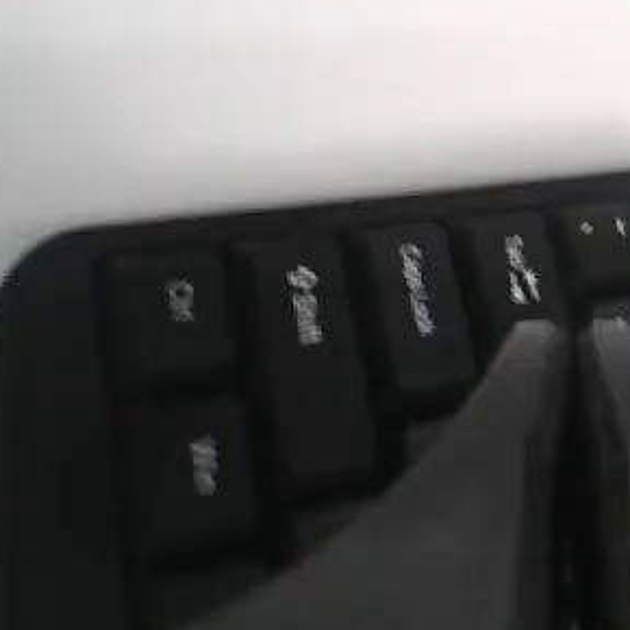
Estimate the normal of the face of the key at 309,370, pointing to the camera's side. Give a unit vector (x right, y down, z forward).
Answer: x=0.16, y=-0.33, z=-0.93
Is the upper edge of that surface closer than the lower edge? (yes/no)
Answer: No
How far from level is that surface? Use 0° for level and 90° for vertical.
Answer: 3 deg
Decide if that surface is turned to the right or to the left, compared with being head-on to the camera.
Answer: Right
